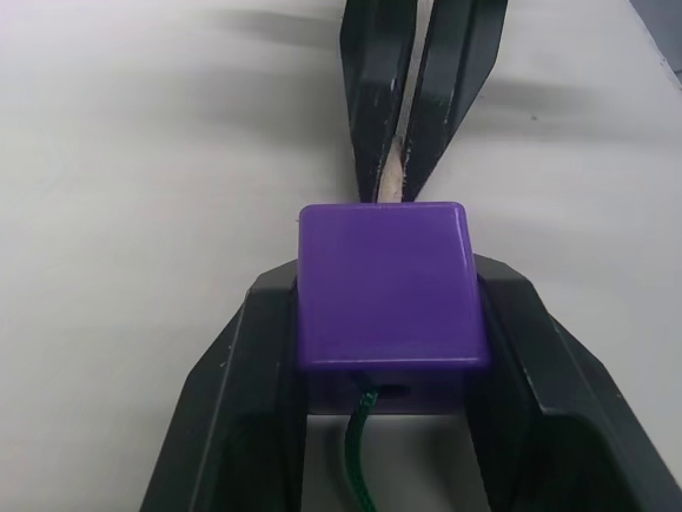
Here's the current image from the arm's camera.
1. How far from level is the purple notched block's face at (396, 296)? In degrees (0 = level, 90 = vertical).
5 deg
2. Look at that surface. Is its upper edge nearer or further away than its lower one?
Further away
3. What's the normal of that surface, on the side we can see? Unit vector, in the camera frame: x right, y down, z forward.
x=-0.05, y=-0.48, z=-0.88
